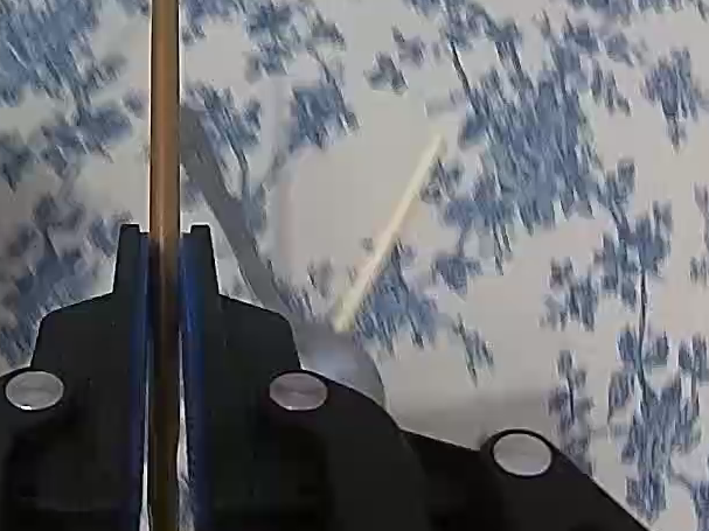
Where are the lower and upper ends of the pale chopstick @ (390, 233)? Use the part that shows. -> (336, 331) and (441, 133)
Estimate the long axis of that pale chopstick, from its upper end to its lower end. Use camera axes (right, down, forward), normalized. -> [-0.43, 0.78, -0.46]
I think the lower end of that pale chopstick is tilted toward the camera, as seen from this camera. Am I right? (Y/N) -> Y
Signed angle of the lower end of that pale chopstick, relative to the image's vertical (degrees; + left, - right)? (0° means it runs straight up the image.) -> 28
